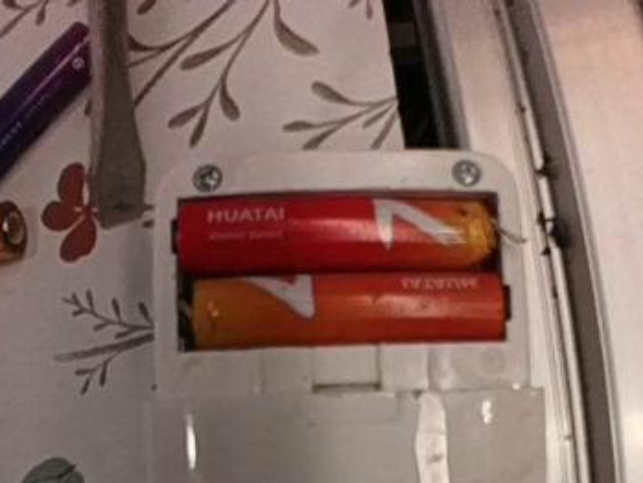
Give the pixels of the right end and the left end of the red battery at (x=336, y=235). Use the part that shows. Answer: (x=496, y=240) and (x=175, y=238)
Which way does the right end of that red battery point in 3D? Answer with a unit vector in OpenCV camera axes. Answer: (1.00, 0.01, 0.03)
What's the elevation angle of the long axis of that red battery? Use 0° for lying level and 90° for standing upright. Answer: 8 deg.
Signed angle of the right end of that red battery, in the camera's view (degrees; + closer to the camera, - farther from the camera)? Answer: -3
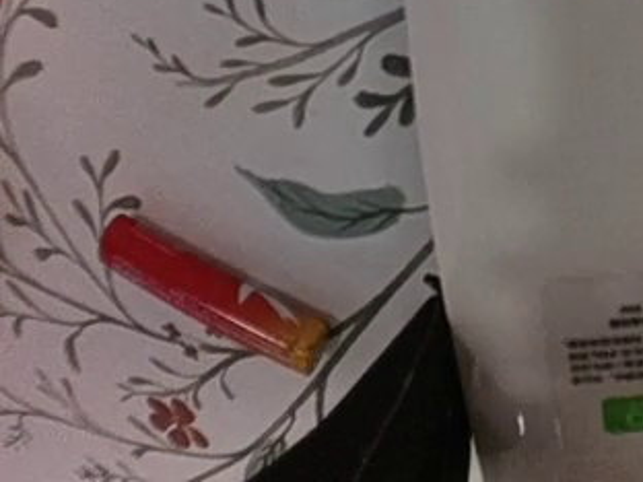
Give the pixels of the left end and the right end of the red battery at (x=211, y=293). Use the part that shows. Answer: (x=106, y=227) and (x=320, y=351)
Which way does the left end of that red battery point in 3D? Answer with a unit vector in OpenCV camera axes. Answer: (-0.89, -0.42, 0.18)
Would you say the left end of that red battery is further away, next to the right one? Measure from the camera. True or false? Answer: True.
